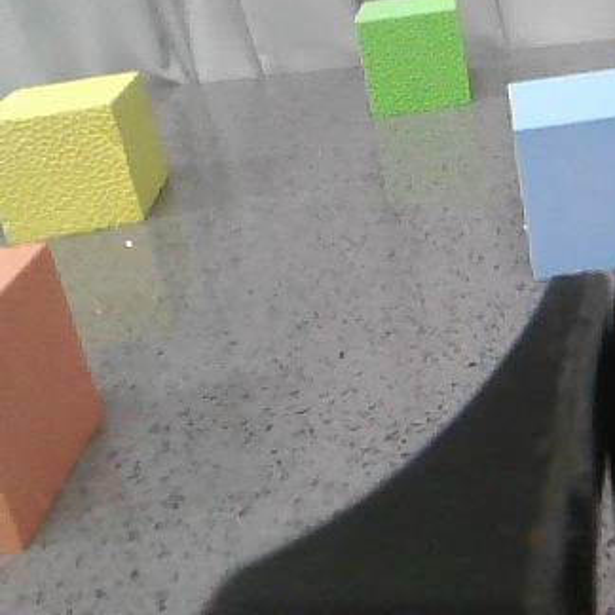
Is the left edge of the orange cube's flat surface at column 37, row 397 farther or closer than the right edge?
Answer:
Closer
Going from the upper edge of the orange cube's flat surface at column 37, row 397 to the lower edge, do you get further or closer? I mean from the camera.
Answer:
Closer
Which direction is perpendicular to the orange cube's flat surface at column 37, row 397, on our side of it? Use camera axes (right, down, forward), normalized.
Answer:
(0.96, -0.13, -0.23)
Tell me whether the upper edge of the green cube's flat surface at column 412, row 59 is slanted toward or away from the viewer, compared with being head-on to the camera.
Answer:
Toward the viewer
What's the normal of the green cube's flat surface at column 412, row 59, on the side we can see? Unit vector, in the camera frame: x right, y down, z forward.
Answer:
(-0.10, 0.50, -0.86)
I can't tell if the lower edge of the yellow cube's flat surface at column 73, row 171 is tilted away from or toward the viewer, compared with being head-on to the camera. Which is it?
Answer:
Away from the viewer
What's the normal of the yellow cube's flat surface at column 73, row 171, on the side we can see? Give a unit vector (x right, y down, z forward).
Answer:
(-0.03, 0.47, -0.88)
